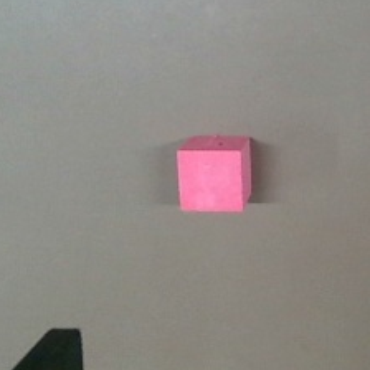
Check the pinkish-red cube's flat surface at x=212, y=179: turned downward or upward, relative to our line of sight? down
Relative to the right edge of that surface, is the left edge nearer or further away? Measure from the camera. further away
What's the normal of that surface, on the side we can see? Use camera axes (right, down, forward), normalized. x=-0.24, y=0.29, z=-0.92
